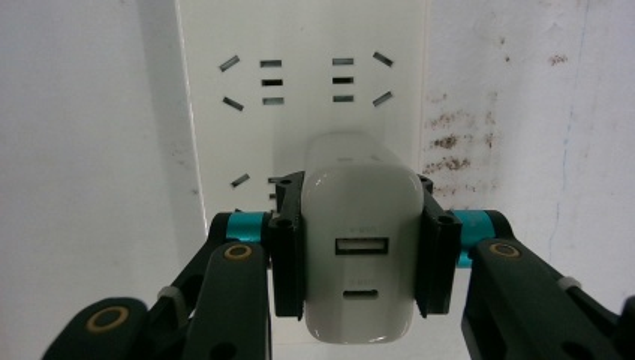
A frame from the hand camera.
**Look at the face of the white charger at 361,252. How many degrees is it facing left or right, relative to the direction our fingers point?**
right by 1°

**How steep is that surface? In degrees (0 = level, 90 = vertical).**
2°

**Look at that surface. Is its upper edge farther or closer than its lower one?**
closer

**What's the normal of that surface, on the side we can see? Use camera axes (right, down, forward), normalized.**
[0.02, 0.28, -0.96]

